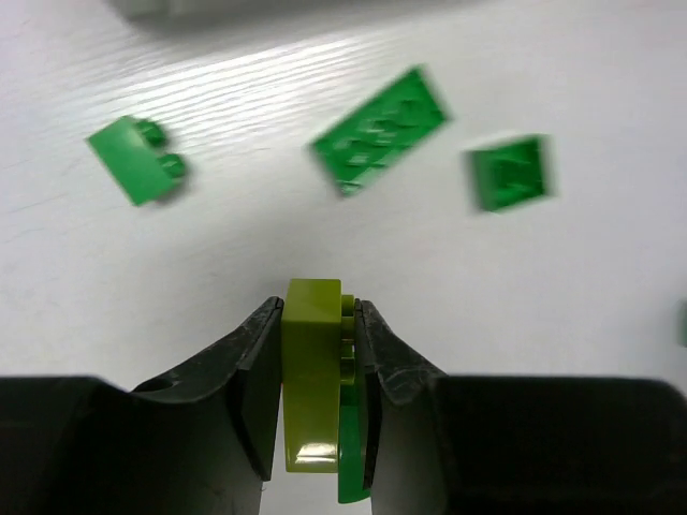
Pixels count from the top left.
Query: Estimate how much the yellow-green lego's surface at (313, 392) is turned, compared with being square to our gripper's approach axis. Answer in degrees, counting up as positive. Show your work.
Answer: Normal (right, down, forward): x=0.02, y=0.36, z=-0.93
Fingers: x=0.00, y=-0.77, z=0.64
Result: 29
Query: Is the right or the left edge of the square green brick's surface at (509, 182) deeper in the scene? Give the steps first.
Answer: Normal (right, down, forward): x=0.18, y=0.23, z=-0.96
Result: The right edge
